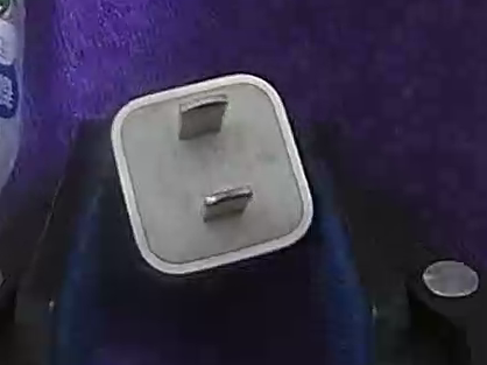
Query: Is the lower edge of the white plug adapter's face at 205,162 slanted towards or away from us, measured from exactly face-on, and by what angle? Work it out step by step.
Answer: Normal (right, down, forward): (0.04, -0.23, -0.97)
Result: 15° towards us.
